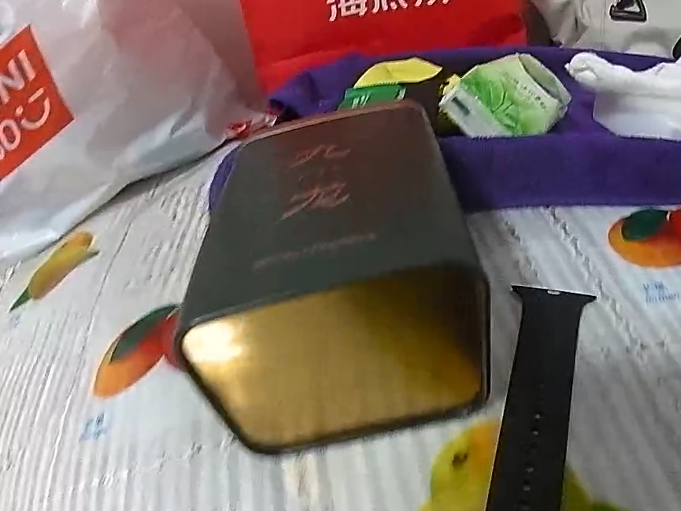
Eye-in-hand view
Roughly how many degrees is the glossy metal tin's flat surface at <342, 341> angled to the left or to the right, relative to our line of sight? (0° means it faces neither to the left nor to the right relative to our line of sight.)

4 degrees right

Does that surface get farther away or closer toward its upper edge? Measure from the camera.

closer

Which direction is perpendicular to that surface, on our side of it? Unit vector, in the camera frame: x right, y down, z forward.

x=0.02, y=0.58, z=-0.81

